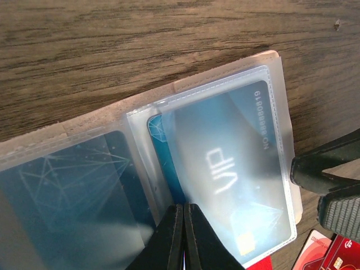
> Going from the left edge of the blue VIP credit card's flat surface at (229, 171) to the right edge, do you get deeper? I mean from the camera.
Yep
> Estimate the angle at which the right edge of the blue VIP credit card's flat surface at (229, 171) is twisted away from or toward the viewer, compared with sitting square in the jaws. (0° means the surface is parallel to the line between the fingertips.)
Away by 21°
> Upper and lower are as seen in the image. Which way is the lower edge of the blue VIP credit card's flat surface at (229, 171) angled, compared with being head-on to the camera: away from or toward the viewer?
Away
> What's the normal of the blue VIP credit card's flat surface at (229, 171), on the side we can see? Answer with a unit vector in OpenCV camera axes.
x=0.35, y=0.17, z=-0.92
